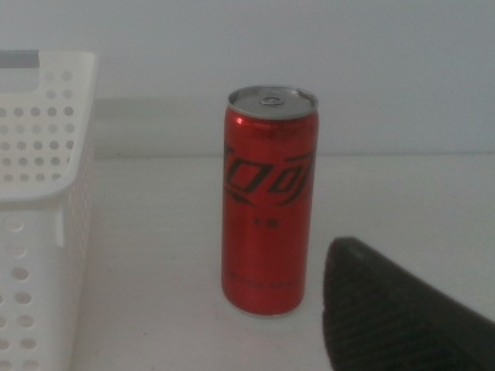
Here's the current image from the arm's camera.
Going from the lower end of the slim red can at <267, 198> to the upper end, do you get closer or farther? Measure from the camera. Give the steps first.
Ends: upper <275, 86>; lower <258, 315>
Axis, lower to upper (right, down, forward): x=0.05, y=-0.83, z=-0.56
Result: closer
